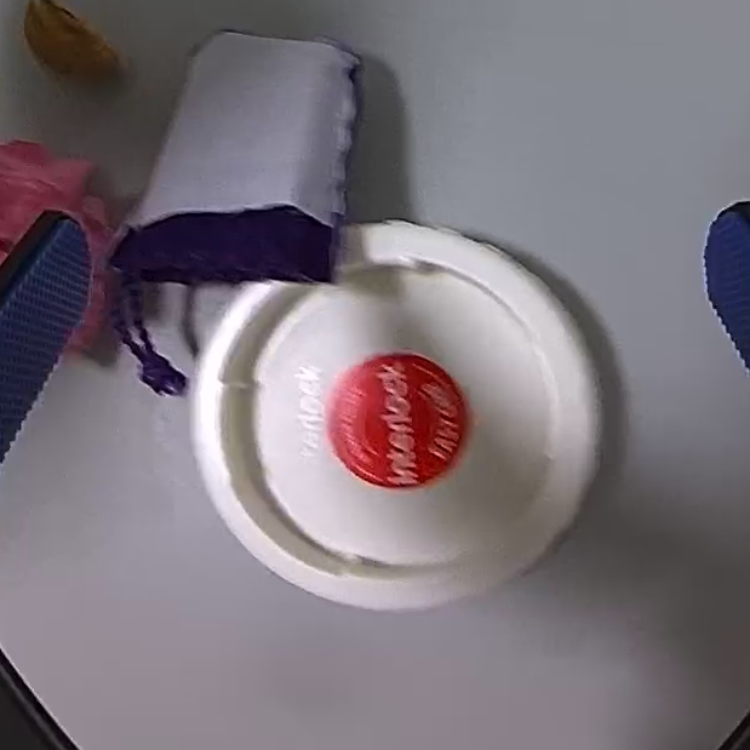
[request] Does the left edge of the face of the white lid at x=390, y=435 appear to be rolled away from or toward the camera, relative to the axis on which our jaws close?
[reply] away from the camera
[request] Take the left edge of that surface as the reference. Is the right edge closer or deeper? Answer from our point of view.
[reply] closer
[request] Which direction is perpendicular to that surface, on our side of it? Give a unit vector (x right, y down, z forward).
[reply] (-0.20, 0.03, -0.98)
